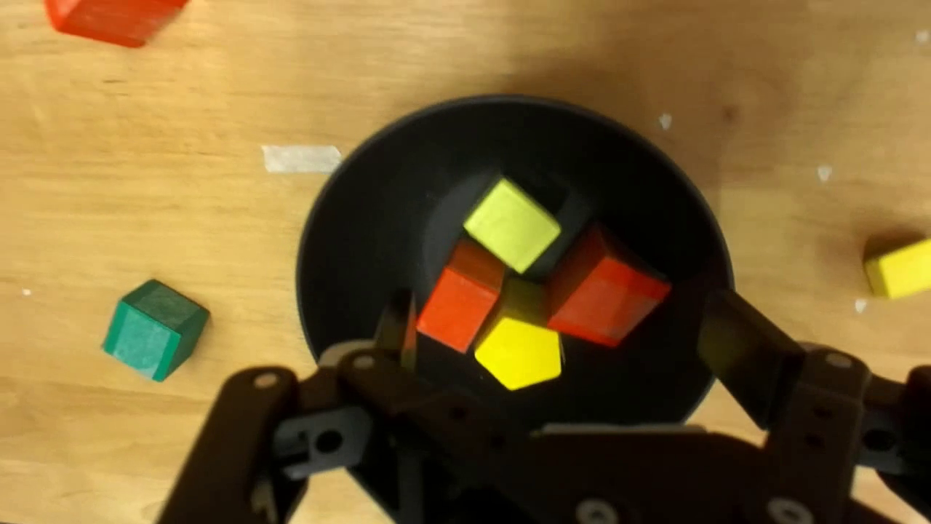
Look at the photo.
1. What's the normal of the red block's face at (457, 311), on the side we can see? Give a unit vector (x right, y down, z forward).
[-0.13, 0.44, -0.89]
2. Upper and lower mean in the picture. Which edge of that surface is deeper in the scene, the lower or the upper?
Lower.
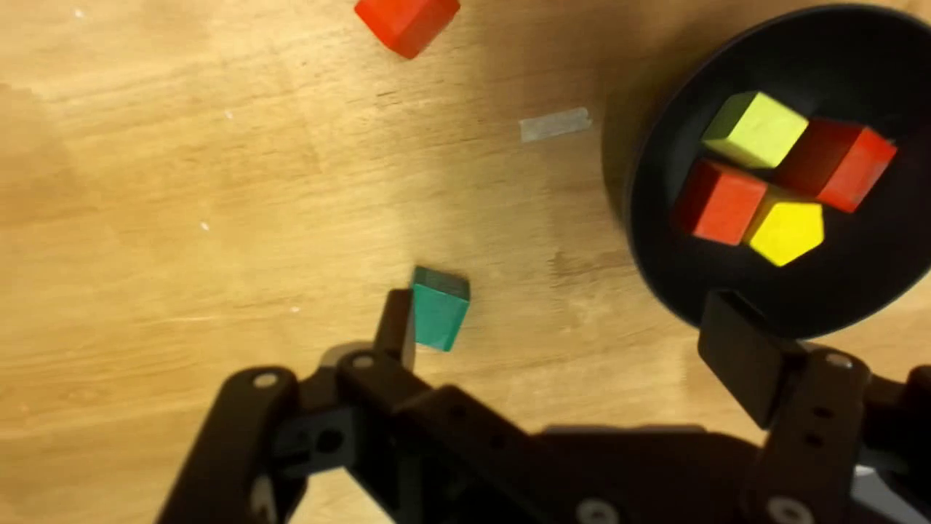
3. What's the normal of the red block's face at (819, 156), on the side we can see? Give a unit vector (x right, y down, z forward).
[-0.93, -0.28, -0.23]
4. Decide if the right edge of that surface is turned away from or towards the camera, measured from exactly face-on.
Towards.
